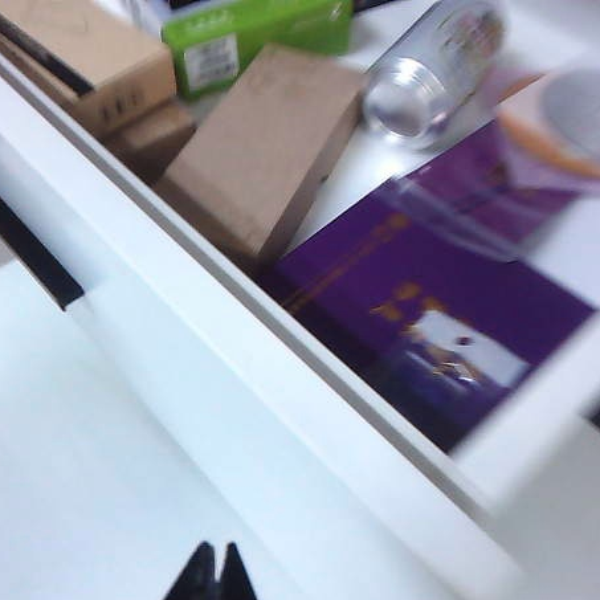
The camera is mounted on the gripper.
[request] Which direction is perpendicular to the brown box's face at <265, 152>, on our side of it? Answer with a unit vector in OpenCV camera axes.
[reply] (0.02, -0.58, -0.82)
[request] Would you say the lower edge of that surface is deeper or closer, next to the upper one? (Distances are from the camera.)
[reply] closer
